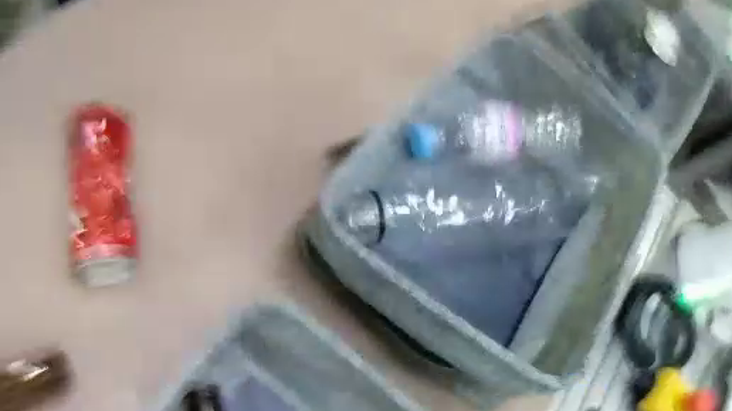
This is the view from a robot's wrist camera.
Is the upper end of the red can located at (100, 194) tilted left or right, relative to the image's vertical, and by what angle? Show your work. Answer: Ends: upper (102, 103); lower (105, 284)
Result: left by 1°
